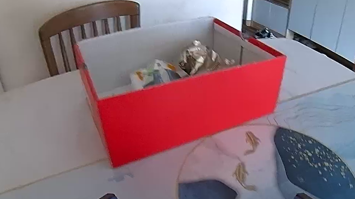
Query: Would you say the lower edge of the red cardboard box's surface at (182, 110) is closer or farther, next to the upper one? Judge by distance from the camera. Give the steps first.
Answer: Normal (right, down, forward): (0.42, 0.53, -0.73)
Result: farther
